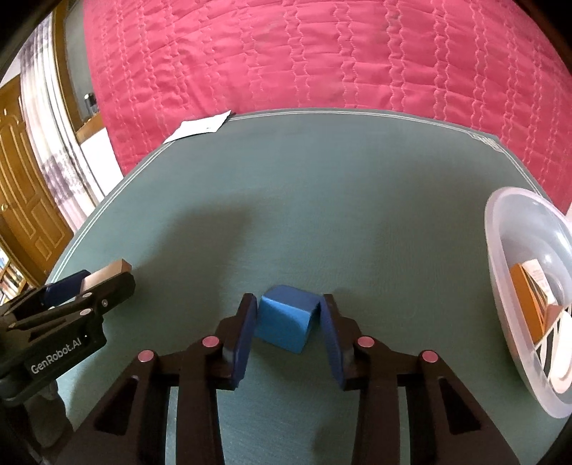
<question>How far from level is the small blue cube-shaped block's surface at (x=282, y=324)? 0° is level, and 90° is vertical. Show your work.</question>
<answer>Normal (right, down, forward): [-0.37, 0.01, -0.93]
Up: [-0.14, -0.68, -0.72]
Result: 44°.</answer>
